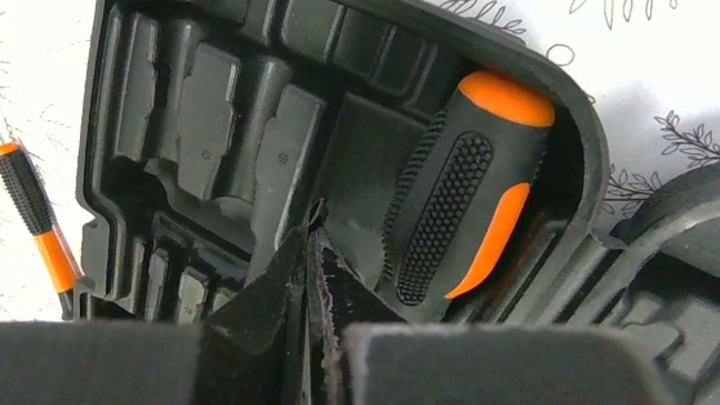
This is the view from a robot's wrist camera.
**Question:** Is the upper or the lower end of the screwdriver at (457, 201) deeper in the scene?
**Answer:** the lower end

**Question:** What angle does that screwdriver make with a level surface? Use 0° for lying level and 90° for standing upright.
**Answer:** 5°

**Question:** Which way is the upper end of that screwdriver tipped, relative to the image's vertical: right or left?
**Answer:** right

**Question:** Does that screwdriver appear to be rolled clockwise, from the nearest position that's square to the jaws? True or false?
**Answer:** true

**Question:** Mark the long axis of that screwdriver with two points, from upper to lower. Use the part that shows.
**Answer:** (512, 79) and (404, 318)

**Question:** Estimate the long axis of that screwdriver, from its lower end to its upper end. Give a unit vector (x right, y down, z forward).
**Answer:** (0.30, -0.84, -0.46)

